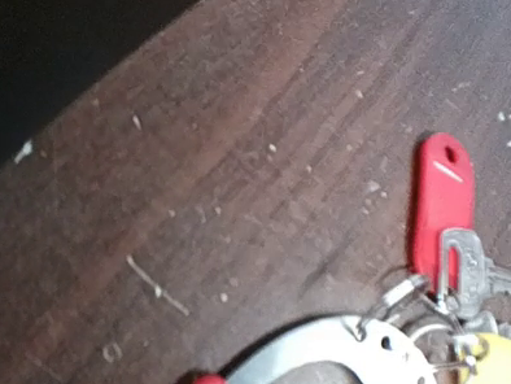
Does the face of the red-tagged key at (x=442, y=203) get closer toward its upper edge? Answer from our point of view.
no
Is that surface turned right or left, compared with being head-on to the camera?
right
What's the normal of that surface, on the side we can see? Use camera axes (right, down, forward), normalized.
[0.33, -0.27, -0.90]
